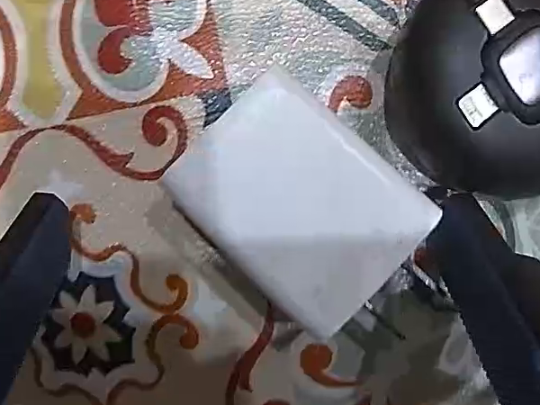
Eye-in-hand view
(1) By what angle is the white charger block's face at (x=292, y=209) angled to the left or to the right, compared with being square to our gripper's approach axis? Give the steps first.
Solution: Normal (right, down, forward): x=0.02, y=-0.01, z=-1.00
Fingers: x=-0.04, y=-0.51, z=0.86
Result: to the left by 2°
